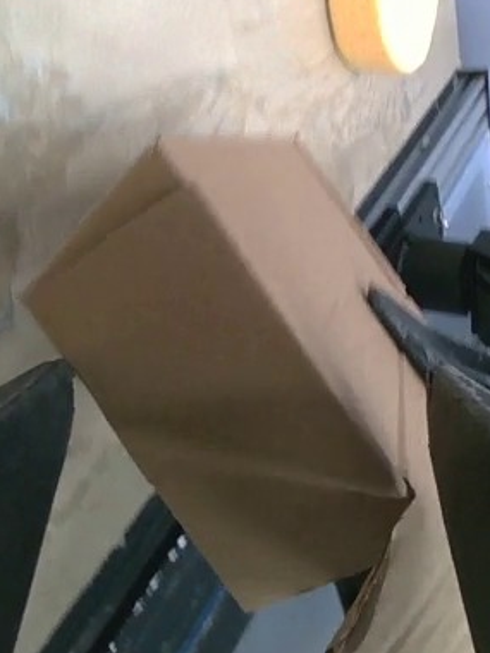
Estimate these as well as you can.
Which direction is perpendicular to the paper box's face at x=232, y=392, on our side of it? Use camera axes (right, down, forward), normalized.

[-0.29, 0.40, -0.87]

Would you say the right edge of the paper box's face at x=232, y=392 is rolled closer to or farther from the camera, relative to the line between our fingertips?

closer

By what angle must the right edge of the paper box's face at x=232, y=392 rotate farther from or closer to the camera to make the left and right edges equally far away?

turn it farther from the camera by 20°

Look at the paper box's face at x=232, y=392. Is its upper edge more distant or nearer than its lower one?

nearer

